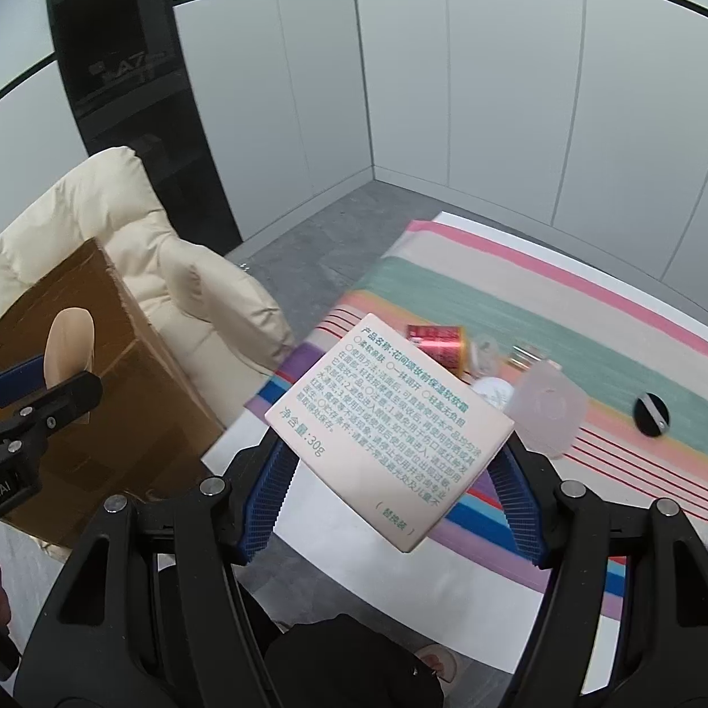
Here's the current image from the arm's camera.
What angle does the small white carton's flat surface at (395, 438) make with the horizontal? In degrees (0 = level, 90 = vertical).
12 deg
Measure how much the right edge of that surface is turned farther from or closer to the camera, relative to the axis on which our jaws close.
Closer by 3 deg
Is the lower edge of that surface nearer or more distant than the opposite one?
Nearer
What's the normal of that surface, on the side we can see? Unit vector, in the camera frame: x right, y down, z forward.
[-0.14, -0.39, -0.91]
